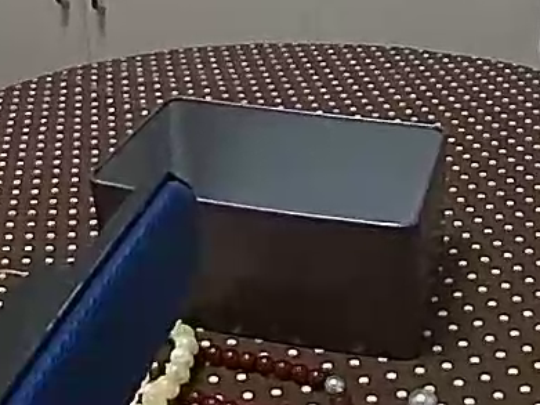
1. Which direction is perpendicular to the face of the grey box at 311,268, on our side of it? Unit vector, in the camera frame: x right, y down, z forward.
x=-0.29, y=0.49, z=-0.82
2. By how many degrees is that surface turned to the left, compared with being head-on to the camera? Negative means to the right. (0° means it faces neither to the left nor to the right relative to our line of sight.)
17
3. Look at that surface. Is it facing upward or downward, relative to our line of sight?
Down.
